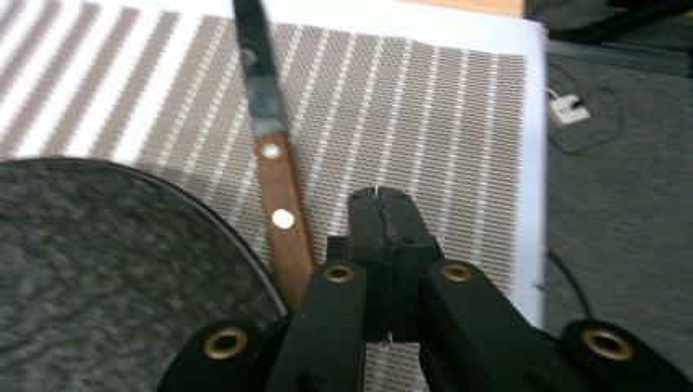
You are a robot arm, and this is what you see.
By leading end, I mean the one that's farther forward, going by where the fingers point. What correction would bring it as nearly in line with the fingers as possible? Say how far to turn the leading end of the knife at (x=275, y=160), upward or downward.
Turn it down by 45°

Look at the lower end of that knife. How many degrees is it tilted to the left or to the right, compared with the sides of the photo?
Right by 11°

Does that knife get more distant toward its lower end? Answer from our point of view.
Nope

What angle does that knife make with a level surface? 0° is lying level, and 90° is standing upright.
4°

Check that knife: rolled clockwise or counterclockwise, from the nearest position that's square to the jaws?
CCW

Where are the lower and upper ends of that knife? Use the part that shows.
(x=302, y=306) and (x=245, y=0)

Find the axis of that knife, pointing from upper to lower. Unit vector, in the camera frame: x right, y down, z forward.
[0.24, 0.87, -0.43]

